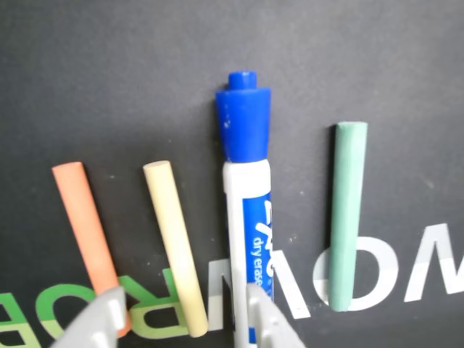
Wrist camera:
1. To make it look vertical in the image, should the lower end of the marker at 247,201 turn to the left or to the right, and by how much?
0°
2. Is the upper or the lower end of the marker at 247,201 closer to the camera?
Upper
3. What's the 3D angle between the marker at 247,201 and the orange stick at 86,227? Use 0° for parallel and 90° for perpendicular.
5°
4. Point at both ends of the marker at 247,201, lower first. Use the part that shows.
247,347 and 247,70
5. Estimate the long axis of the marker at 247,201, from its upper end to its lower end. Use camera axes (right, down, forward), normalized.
x=0.02, y=0.96, z=0.28
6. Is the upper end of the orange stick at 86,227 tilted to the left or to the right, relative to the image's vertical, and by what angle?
17° left
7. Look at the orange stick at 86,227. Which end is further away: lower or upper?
Lower
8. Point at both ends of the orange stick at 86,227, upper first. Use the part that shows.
66,164 and 106,291
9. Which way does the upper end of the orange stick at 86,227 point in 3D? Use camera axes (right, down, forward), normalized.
x=-0.11, y=-0.96, z=-0.27
